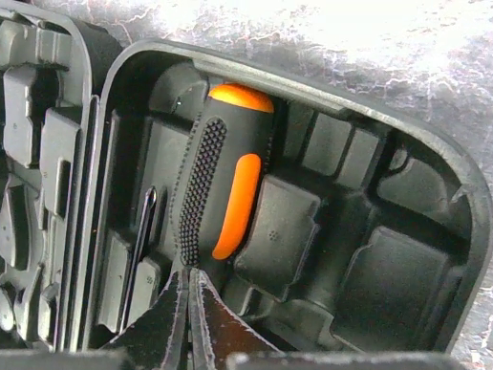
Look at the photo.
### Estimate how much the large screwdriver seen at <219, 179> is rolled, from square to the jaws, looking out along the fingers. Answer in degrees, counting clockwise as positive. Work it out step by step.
Ends: upper <245, 86>; lower <195, 267>
Axis, lower to upper (right, down, forward): (0.27, -0.94, -0.19)
Fingers: (-0.08, -0.70, 0.71)
Result: 17

